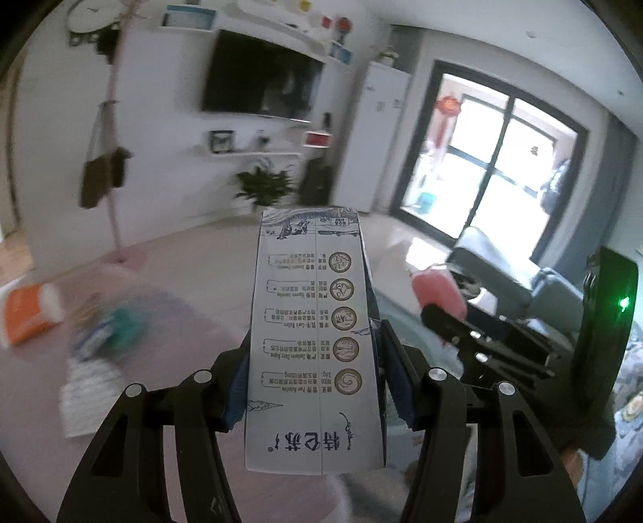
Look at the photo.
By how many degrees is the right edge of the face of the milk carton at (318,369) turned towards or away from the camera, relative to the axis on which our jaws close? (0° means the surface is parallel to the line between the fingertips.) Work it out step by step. Normal (right, down, forward): (0.03, -0.54, -0.84)
Line between the fingertips: (1.00, 0.01, 0.02)
Result: 1 degree away from the camera
